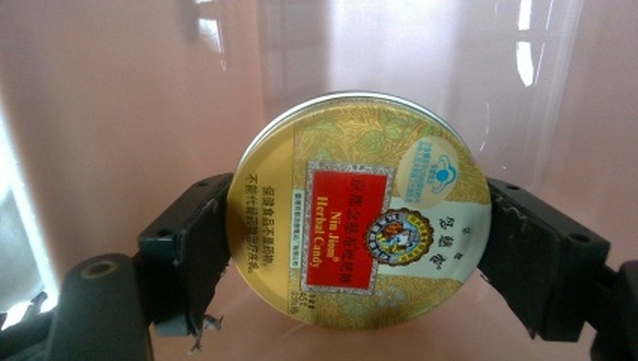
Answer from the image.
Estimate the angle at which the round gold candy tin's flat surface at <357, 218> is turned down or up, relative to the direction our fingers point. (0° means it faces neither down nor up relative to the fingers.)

Down by 4 degrees

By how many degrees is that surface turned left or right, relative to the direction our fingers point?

Left by 2 degrees

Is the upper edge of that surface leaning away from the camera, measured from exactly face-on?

Nope

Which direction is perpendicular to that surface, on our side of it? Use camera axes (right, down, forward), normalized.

(-0.04, 0.36, -0.93)

